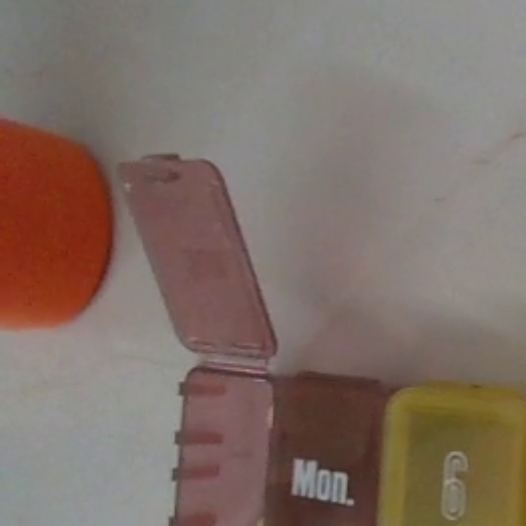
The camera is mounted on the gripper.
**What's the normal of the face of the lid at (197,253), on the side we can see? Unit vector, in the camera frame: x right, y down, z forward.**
(-0.72, 0.32, -0.62)

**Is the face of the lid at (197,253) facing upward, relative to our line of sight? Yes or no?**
No

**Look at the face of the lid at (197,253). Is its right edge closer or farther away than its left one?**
Closer

